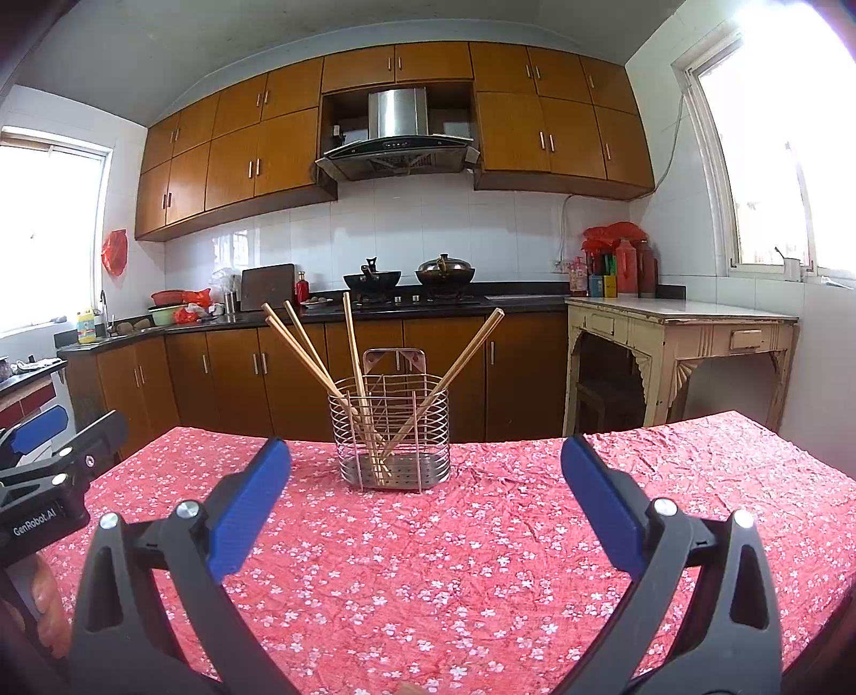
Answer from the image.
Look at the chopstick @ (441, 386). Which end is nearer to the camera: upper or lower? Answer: upper
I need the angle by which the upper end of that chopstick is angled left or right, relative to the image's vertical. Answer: right by 39°
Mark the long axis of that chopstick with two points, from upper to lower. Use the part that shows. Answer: (502, 310) and (379, 460)
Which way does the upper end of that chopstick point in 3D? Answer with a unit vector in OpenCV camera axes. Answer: x=0.61, y=-0.78, z=-0.16
